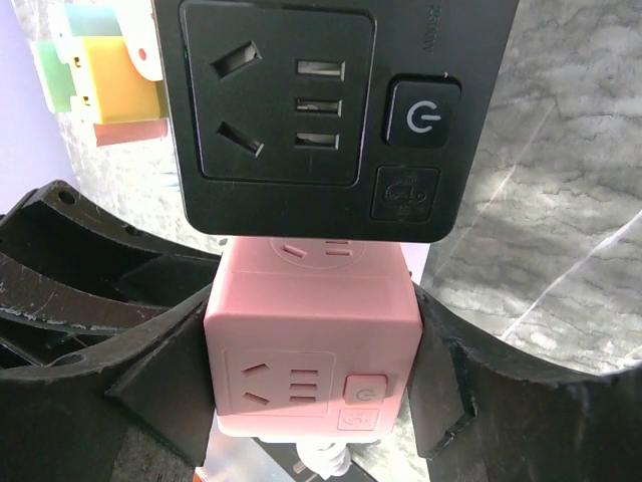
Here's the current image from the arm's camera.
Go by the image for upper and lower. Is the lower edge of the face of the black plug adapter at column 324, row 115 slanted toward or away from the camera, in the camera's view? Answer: Away
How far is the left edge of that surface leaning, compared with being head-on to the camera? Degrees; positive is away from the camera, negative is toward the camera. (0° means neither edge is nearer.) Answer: -1
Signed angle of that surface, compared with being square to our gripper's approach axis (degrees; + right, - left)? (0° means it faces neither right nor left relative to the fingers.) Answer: 2
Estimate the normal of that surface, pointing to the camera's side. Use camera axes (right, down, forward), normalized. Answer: [0.00, 0.50, -0.86]
